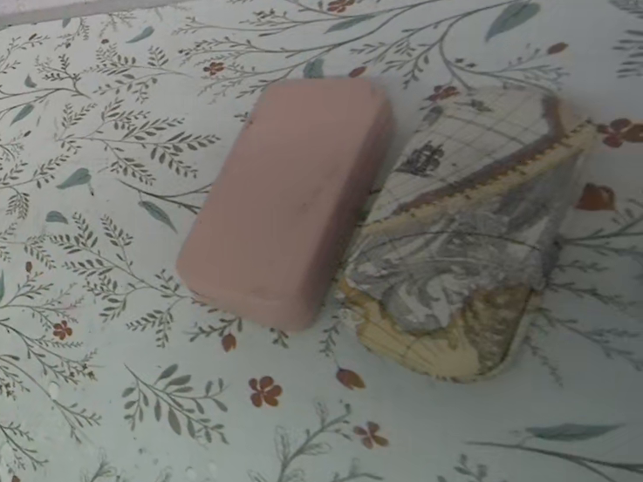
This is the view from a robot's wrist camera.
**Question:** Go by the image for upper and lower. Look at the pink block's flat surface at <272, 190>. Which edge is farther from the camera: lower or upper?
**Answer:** upper

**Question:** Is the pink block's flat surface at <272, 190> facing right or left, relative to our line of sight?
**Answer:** left

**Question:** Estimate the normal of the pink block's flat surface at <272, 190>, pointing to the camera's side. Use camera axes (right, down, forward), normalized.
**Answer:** [-0.24, -0.54, -0.81]

